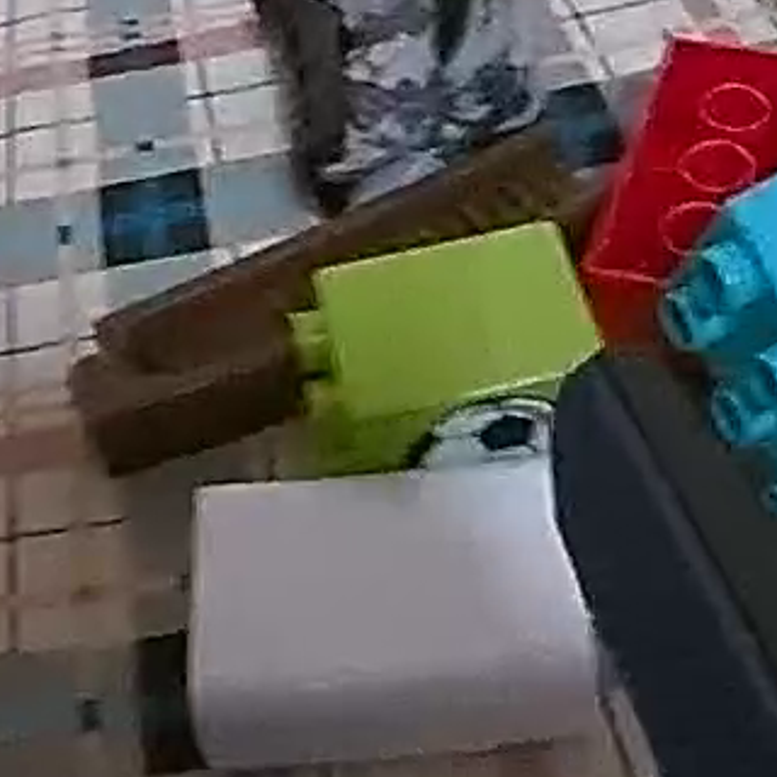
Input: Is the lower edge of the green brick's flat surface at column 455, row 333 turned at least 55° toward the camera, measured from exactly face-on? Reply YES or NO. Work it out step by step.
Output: Normal (right, down, forward): x=-0.08, y=-0.60, z=-0.79
Result: NO
